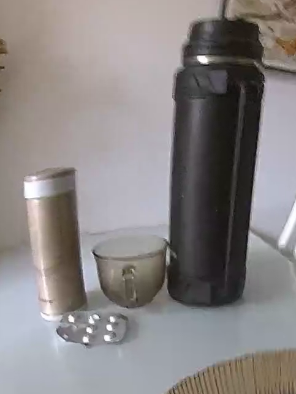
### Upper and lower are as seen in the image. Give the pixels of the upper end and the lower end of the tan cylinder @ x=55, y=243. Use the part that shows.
x=48, y=169 and x=67, y=316

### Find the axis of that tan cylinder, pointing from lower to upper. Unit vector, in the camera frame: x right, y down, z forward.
[-0.05, -0.99, -0.17]

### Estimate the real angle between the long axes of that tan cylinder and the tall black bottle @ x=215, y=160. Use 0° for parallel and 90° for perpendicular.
2°

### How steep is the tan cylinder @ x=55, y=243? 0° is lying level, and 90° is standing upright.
88°

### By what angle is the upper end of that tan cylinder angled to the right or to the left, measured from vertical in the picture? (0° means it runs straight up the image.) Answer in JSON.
{"direction": "left", "degrees": 7}

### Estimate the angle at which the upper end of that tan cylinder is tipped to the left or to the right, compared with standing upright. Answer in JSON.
{"direction": "left", "degrees": 1}

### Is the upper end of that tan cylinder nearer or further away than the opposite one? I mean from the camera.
Nearer

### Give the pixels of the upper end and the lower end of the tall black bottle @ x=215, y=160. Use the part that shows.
x=227, y=20 and x=209, y=305

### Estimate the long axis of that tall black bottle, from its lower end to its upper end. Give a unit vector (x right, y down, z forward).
[-0.03, -0.99, -0.13]

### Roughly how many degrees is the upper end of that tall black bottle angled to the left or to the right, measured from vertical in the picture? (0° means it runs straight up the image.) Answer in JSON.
{"direction": "right", "degrees": 4}

